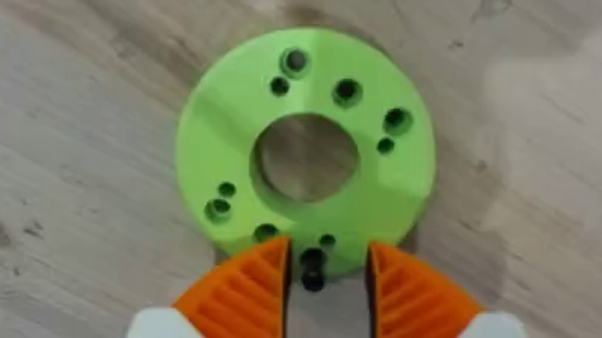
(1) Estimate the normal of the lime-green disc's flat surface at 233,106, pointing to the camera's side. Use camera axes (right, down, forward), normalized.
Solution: x=-0.04, y=0.29, z=-0.96
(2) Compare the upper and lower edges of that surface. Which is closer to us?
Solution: upper
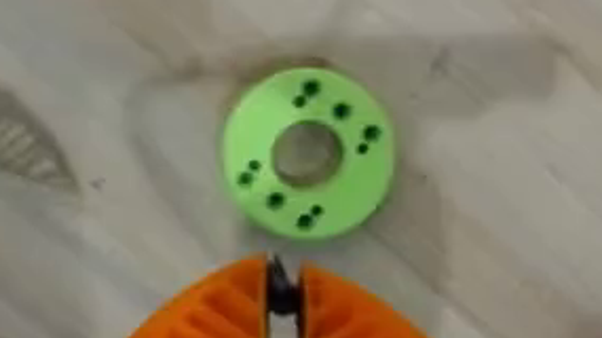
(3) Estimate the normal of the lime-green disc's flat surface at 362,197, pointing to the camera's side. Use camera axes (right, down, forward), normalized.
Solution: x=0.05, y=0.15, z=-0.99
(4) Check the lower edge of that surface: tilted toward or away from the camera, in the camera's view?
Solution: away
